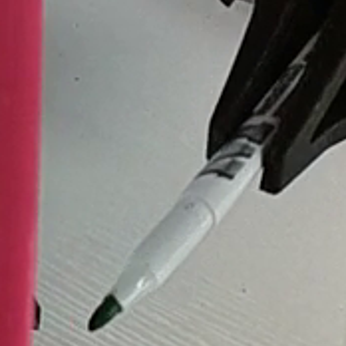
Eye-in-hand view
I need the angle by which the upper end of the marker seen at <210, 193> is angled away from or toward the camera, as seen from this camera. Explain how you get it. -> Ends: upper <315, 44>; lower <95, 335>
Axis, lower to upper (right, down, forward): (0.53, -0.64, 0.55)
Result: 37° away.
